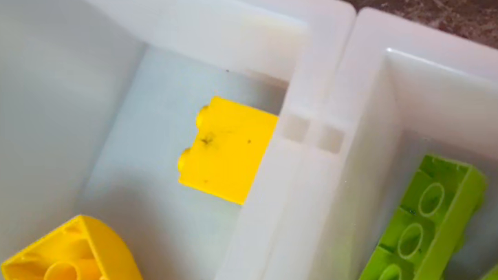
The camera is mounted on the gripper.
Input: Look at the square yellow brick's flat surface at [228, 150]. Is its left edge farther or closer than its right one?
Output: farther
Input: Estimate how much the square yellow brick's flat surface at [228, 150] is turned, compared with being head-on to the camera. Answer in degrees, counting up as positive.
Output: 12
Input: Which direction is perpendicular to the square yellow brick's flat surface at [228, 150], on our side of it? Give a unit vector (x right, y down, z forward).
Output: x=-0.39, y=-0.21, z=-0.90
